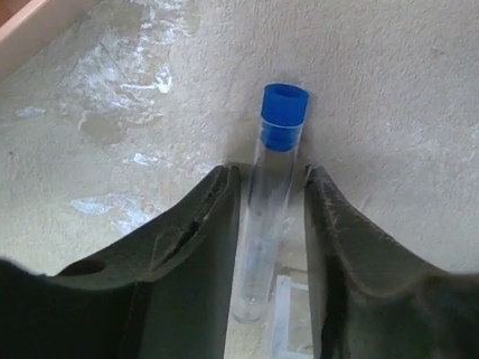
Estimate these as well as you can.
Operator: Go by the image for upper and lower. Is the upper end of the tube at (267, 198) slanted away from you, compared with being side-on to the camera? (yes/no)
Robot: No.
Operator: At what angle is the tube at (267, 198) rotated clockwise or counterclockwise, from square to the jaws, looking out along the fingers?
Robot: 10° CW.
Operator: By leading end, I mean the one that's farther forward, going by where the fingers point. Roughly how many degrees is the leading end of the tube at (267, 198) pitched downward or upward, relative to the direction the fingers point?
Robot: 67° up.
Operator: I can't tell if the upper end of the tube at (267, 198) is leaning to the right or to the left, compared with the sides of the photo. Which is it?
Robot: Right.
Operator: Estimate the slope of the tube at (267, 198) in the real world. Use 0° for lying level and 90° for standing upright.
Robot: 5°.
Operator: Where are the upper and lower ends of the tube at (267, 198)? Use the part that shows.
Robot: (288, 84) and (245, 323)
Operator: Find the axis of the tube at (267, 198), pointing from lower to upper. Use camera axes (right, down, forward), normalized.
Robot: [0.11, -0.81, -0.58]
